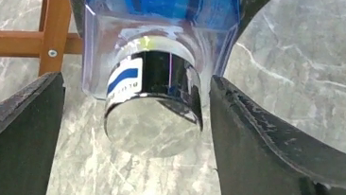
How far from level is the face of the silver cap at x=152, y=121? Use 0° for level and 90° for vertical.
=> 79 degrees
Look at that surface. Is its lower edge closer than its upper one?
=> No
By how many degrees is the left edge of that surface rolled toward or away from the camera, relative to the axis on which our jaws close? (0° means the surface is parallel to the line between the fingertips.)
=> 1 degree away
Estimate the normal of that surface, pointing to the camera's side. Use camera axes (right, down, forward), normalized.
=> (0.02, 0.68, -0.73)
